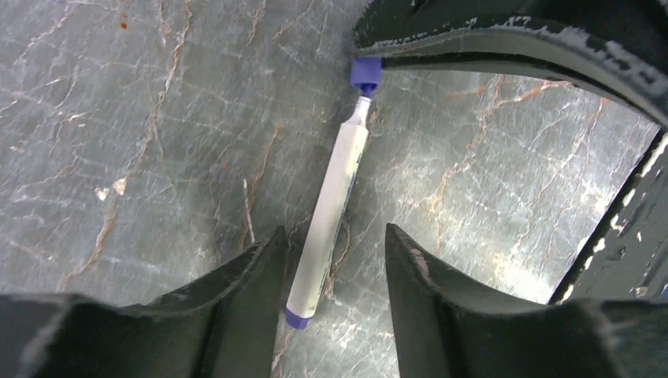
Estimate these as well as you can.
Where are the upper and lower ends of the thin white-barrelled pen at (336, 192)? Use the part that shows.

(376, 57) and (294, 328)

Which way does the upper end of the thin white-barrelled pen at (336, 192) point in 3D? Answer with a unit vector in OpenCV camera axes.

(0.29, -0.95, -0.07)

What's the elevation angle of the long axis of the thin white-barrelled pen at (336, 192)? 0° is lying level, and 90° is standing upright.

4 deg

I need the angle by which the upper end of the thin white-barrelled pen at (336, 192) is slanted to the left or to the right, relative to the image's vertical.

17 deg right

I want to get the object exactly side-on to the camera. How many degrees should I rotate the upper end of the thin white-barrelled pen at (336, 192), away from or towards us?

Turn it 5 deg away from us

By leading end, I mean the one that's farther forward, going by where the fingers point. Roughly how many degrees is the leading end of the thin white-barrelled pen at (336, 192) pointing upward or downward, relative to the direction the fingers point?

44 deg up

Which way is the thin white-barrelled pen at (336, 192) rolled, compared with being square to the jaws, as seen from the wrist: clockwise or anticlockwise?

Clockwise

